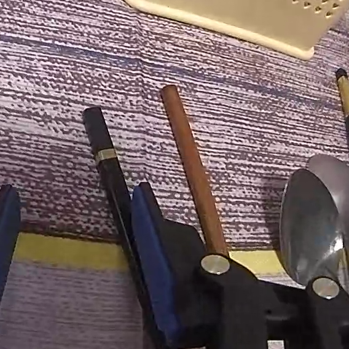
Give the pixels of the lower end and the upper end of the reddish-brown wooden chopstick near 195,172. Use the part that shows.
219,259 and 167,85
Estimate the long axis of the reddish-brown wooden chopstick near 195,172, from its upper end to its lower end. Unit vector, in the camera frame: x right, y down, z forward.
(0.27, 0.93, -0.26)
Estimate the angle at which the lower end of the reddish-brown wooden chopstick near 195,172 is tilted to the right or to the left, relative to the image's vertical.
17° right
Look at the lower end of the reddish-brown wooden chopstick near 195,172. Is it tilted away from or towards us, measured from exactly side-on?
Towards
